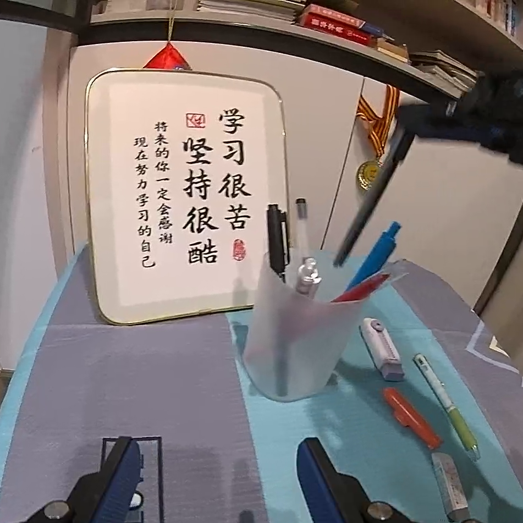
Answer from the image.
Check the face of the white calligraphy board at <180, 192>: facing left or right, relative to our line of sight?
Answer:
Right.
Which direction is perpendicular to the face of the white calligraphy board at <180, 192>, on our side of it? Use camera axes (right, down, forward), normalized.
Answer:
(0.48, 0.06, -0.88)
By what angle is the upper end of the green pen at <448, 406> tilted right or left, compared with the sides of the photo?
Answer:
Left by 30 degrees.
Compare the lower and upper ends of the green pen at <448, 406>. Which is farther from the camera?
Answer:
The upper end.
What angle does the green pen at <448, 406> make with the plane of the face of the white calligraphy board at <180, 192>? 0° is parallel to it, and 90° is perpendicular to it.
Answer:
62 degrees.
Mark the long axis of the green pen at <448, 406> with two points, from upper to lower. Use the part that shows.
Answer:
<416, 354> and <478, 459>
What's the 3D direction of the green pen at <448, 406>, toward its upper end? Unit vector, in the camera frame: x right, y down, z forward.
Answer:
(-0.23, -0.48, 0.85)
